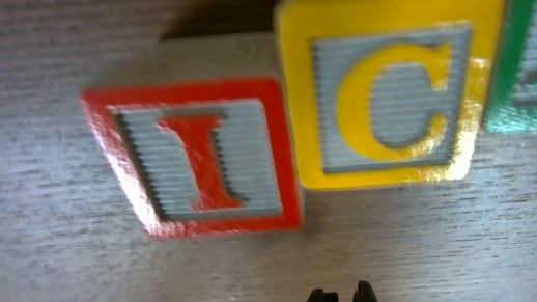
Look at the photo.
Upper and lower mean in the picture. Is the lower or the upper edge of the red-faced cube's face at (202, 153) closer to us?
Upper.
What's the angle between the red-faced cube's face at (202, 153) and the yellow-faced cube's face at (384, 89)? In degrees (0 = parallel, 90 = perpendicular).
3°.
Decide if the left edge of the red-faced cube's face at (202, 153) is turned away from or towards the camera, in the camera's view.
Away.
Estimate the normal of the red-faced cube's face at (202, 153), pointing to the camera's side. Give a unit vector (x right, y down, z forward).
x=-0.11, y=0.54, z=-0.84
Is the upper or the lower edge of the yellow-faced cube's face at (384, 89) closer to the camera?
Upper.
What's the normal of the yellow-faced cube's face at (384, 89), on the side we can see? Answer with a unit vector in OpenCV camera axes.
x=-0.13, y=0.49, z=-0.86
